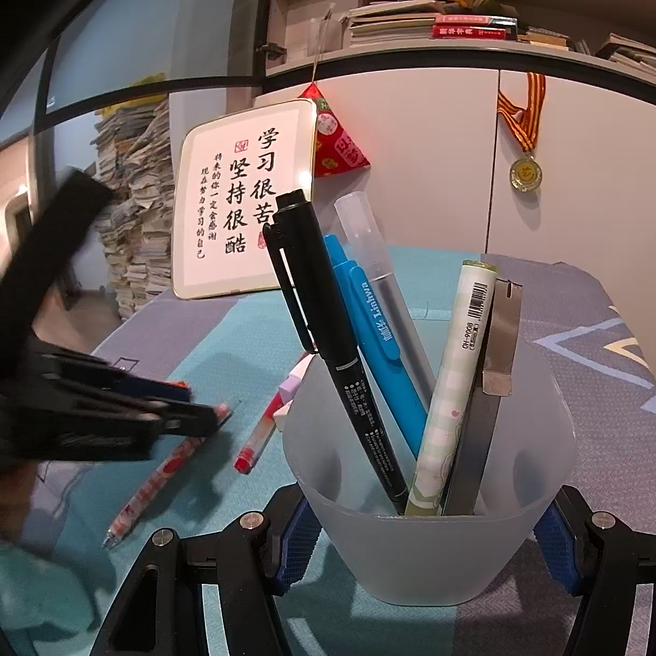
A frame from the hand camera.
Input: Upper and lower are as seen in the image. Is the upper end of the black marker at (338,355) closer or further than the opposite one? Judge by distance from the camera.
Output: closer
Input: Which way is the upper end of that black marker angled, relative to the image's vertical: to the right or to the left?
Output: left
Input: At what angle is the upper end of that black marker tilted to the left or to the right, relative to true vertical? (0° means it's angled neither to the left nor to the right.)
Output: 13° left
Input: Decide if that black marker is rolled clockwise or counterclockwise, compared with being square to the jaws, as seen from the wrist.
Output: CCW
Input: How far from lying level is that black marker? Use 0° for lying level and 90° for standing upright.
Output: 68°
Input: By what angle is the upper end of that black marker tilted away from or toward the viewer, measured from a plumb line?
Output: 18° away
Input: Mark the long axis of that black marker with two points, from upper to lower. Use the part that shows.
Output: (280,195) and (409,511)
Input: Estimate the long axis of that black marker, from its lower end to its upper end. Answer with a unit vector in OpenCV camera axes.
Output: [-0.37, -0.91, -0.20]
